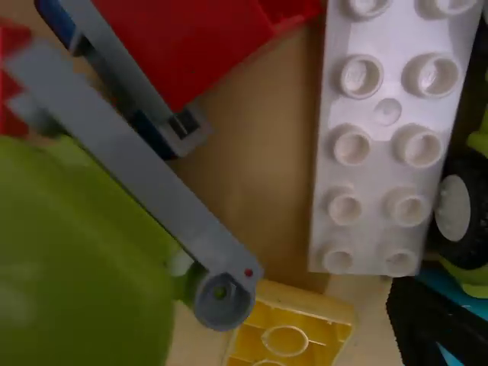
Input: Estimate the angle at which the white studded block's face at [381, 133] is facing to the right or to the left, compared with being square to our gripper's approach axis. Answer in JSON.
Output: {"direction": "left", "degrees": 5}
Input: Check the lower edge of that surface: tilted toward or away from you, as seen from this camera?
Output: Away.
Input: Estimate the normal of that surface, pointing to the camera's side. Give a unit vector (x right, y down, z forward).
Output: (-0.11, 0.36, -0.93)
